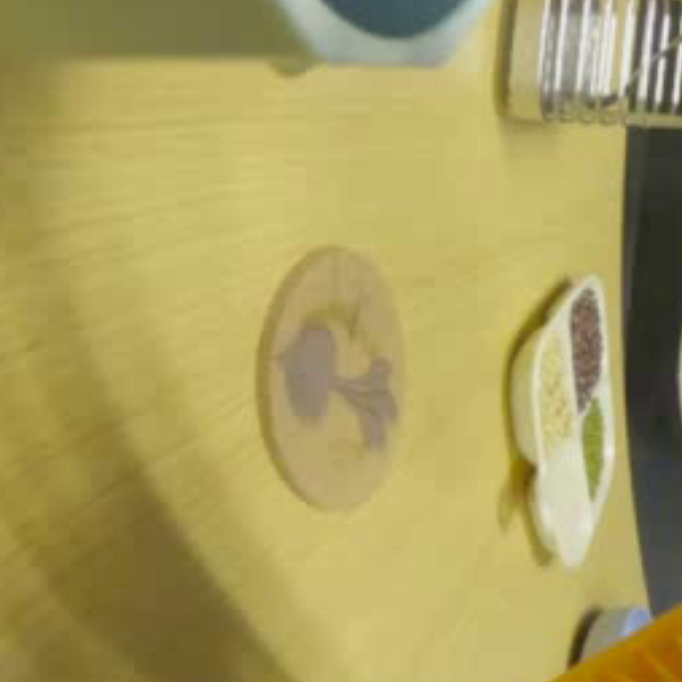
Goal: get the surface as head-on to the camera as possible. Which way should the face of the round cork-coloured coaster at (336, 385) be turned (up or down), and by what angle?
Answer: turn it 1° up
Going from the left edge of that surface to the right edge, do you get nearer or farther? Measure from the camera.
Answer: farther
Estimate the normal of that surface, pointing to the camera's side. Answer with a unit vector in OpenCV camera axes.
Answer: [0.86, 0.00, -0.50]
